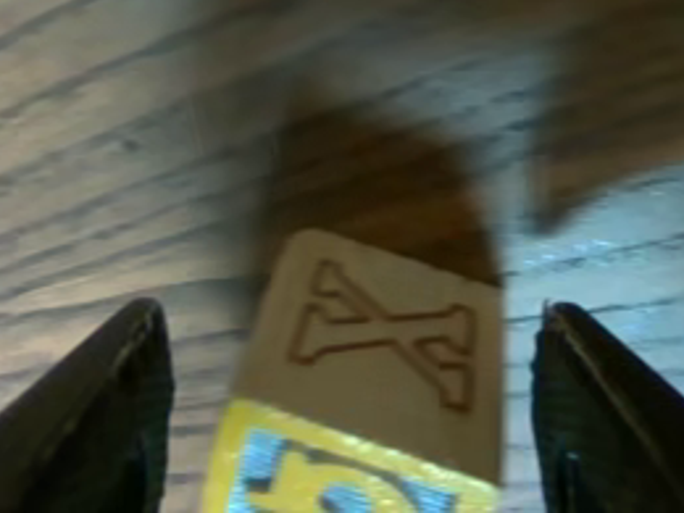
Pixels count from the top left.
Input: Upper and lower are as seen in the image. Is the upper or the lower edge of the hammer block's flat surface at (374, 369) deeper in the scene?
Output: Upper
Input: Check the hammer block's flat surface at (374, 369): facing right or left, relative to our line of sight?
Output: Right
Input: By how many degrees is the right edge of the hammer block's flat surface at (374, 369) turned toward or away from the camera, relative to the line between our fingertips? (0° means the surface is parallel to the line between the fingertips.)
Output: 14 degrees away
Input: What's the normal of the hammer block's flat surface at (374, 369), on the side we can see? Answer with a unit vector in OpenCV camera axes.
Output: x=0.24, y=-0.78, z=-0.58
